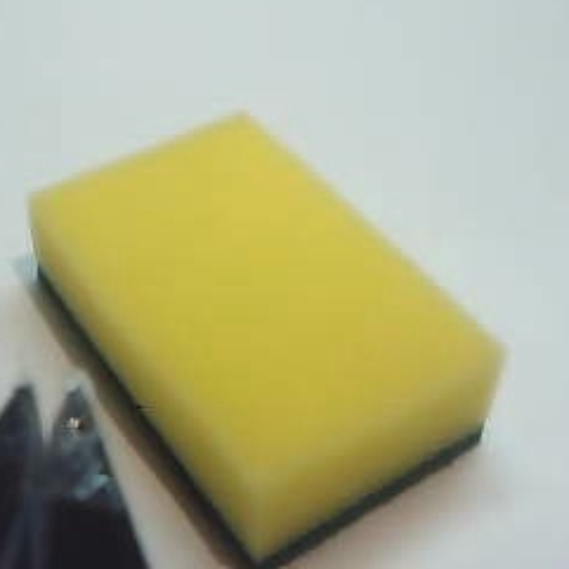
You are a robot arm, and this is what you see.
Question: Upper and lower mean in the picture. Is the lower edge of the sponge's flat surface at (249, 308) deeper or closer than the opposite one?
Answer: closer

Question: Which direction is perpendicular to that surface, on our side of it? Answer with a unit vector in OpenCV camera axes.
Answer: x=0.09, y=-0.67, z=-0.73

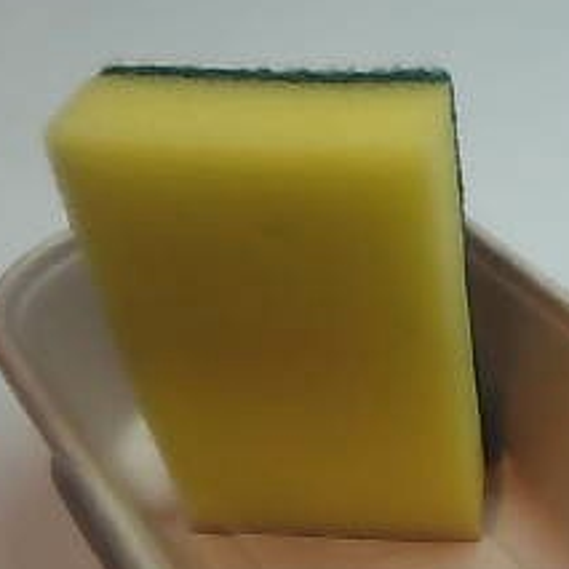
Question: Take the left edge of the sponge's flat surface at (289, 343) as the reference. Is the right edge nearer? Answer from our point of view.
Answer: yes

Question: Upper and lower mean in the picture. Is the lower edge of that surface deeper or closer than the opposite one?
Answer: deeper

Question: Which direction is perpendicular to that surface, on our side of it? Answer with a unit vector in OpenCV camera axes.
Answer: x=-0.22, y=0.60, z=-0.77

